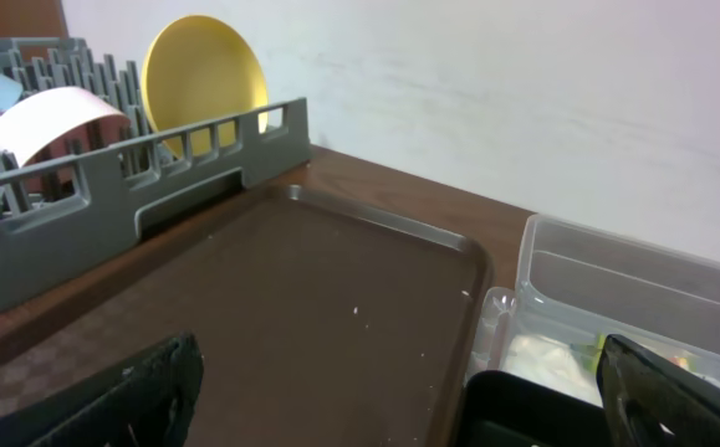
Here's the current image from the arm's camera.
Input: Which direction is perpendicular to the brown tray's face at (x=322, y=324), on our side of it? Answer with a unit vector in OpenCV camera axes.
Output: (0.11, -0.86, -0.50)
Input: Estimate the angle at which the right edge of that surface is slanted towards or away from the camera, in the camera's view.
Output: Away from the camera by 4 degrees
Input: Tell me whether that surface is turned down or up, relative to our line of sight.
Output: Up
